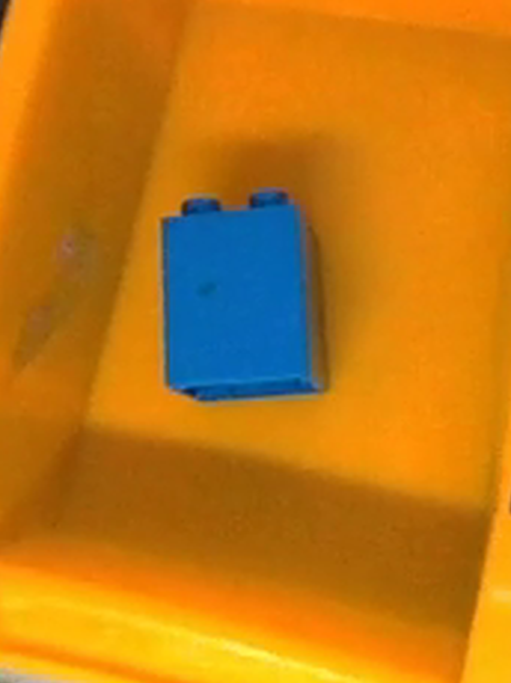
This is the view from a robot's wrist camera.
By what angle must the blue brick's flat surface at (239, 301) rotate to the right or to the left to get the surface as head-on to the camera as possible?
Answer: turn it to the right by 13°
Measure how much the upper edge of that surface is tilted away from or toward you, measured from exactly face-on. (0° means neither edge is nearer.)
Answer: away from me by 11°
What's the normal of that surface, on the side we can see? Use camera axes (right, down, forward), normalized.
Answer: [-0.20, -0.15, -0.97]
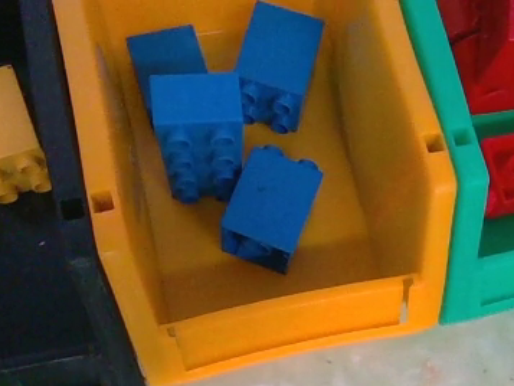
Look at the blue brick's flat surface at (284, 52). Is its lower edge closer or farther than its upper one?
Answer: closer
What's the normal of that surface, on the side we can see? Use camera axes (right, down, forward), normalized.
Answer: [0.04, -0.40, -0.92]
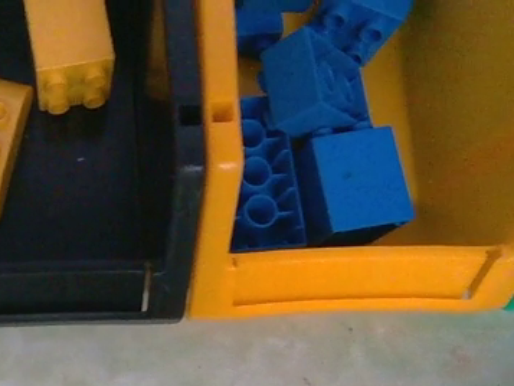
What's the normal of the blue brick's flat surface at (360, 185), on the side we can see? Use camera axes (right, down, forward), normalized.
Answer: [0.30, -0.35, -0.89]
